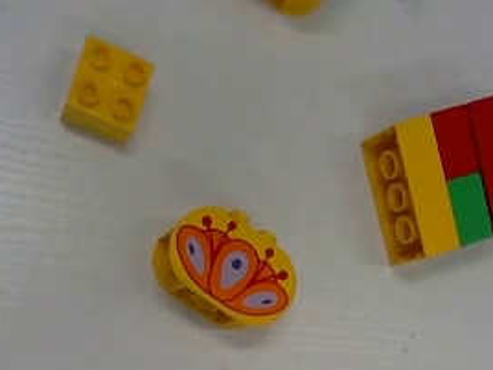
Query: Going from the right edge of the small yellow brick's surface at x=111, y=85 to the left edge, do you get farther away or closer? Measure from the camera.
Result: closer
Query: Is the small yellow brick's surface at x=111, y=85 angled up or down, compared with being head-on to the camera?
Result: up
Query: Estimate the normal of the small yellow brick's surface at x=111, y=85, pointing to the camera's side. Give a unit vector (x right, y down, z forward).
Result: (0.38, -0.16, -0.91)
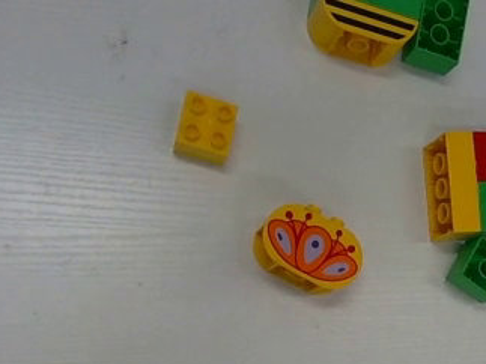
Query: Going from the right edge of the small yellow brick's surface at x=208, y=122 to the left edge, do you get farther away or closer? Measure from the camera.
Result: closer
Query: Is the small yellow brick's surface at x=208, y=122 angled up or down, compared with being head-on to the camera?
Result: up
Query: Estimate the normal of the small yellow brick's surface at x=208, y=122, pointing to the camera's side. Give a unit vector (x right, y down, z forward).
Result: (0.20, -0.23, -0.95)
